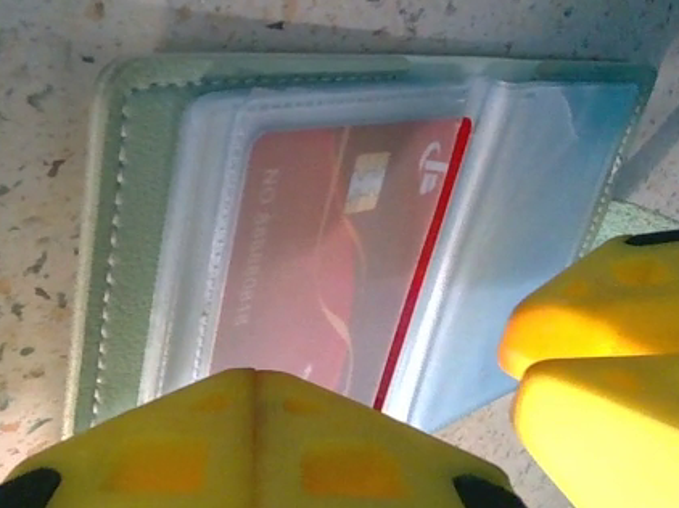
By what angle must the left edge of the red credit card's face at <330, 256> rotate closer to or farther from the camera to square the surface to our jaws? turn it farther from the camera by 33°
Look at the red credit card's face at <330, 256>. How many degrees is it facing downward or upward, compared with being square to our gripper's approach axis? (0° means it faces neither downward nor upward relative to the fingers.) downward by 2°
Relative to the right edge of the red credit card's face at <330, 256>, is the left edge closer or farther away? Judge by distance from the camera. closer
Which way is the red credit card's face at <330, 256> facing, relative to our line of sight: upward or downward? downward
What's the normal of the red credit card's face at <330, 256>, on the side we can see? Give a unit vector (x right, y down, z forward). [0.63, 0.49, -0.61]
